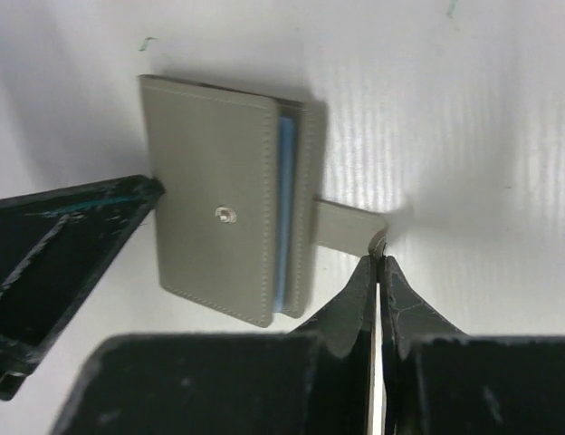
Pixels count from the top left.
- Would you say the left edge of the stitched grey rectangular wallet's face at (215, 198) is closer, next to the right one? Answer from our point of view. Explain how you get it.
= Normal (right, down, forward): [-0.55, 0.32, -0.77]
Result: No.
